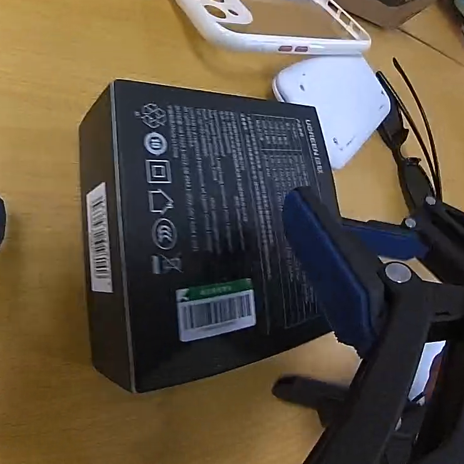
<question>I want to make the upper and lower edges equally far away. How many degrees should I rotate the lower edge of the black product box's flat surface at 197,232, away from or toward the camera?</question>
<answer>turn it away from the camera by 8°</answer>
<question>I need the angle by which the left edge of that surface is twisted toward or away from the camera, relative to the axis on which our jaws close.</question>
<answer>toward by 23°</answer>
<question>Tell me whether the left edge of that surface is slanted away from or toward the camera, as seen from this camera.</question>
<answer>toward</answer>
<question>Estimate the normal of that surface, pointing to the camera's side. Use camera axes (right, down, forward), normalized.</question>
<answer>x=0.59, y=-0.12, z=-0.80</answer>
